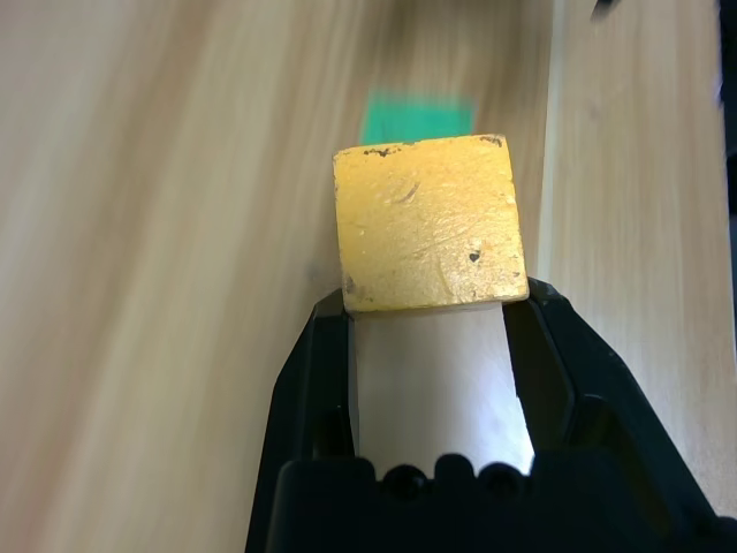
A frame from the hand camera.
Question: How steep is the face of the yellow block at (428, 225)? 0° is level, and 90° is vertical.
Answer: 7°.

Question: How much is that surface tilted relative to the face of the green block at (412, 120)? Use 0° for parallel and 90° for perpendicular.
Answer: 7°.

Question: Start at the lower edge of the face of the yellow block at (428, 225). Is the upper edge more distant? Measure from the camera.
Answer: Yes.

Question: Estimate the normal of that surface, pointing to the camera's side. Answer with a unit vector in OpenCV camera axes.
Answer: [-0.09, -0.18, -0.98]

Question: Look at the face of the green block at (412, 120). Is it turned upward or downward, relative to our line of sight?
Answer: Up.

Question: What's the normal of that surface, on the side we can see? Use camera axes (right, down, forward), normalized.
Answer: [-0.09, -0.29, -0.95]

